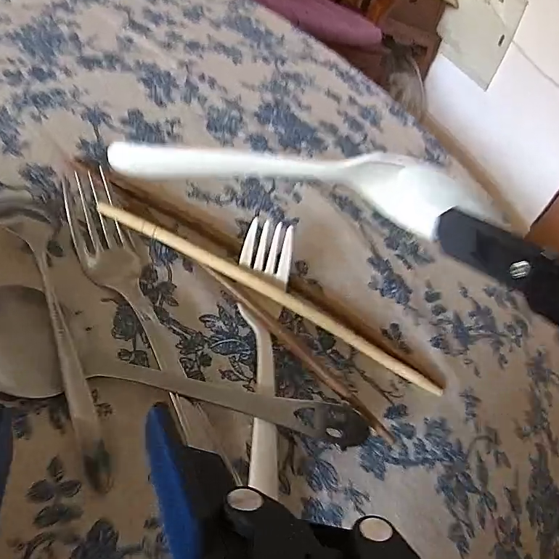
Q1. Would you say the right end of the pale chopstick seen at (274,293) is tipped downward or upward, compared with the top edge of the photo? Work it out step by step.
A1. Ends: right (441,394); left (97,204)
Result: down

